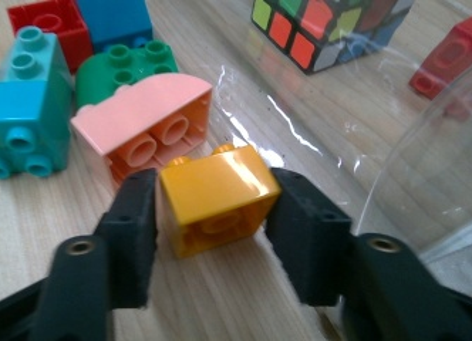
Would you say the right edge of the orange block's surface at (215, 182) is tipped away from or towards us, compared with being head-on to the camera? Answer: away from us
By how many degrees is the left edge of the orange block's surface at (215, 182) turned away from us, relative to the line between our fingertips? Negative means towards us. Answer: -2
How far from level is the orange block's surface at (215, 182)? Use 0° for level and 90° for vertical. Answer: 2 degrees
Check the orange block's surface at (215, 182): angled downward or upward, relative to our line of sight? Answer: upward
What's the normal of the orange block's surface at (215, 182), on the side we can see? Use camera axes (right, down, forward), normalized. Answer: [0.18, -0.54, -0.82]
